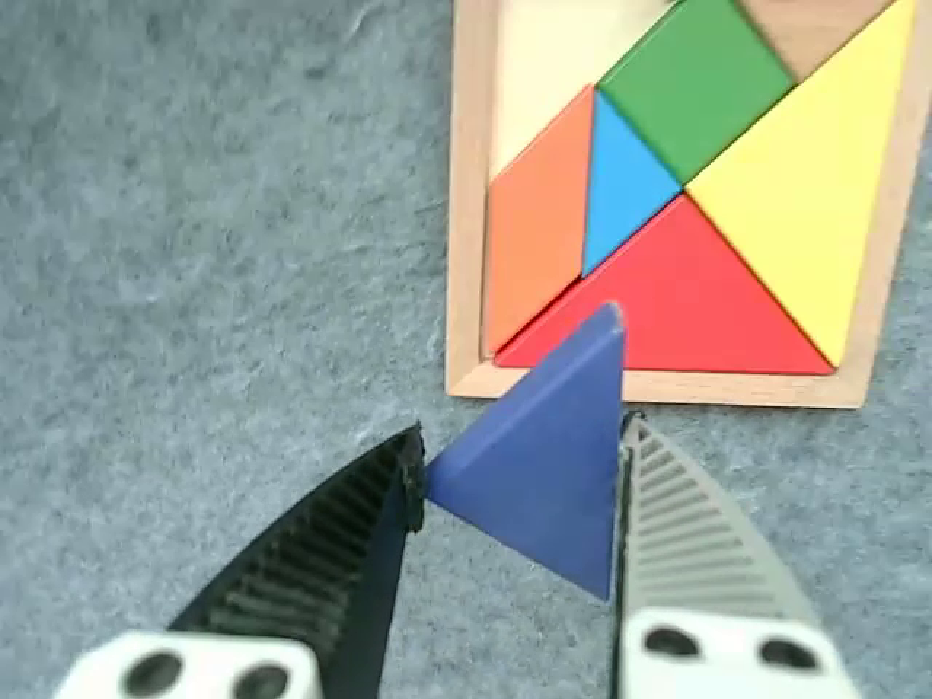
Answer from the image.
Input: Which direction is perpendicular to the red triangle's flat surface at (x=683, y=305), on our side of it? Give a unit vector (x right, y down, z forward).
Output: x=-0.07, y=0.28, z=-0.96
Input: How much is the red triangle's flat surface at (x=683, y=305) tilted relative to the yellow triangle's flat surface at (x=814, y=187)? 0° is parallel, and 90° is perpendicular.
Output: 2 degrees
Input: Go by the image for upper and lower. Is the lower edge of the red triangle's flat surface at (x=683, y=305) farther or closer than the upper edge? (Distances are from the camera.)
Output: farther
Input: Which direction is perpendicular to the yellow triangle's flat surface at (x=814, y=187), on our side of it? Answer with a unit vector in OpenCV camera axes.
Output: x=-0.03, y=0.28, z=-0.96
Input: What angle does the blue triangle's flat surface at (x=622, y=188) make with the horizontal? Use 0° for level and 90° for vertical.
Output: 0 degrees
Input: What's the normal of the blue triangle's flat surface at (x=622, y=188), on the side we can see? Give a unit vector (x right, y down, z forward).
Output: x=-0.06, y=0.27, z=-0.96
